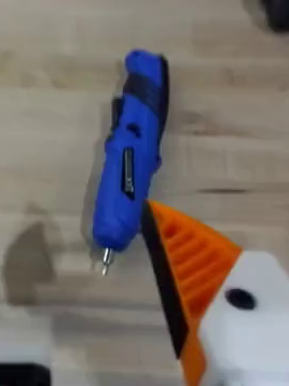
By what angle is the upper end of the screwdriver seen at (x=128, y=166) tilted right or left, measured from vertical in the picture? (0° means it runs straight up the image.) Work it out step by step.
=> Ends: upper (x=157, y=52); lower (x=100, y=274)
Result: right by 14 deg
